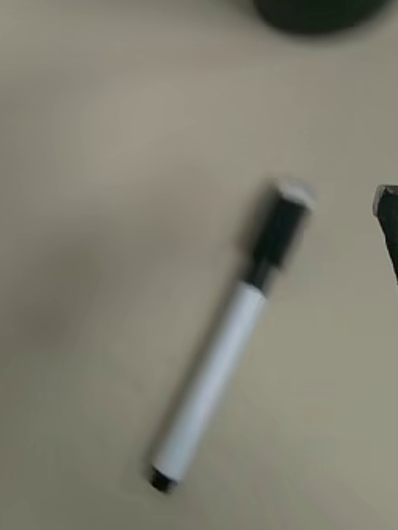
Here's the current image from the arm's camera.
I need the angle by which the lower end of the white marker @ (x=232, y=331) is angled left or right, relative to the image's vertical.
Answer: 25° left
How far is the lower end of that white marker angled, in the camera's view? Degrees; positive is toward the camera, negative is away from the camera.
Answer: 0
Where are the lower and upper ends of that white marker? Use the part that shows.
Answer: (x=159, y=489) and (x=299, y=184)
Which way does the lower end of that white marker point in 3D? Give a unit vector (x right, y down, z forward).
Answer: [-0.43, 0.90, -0.07]
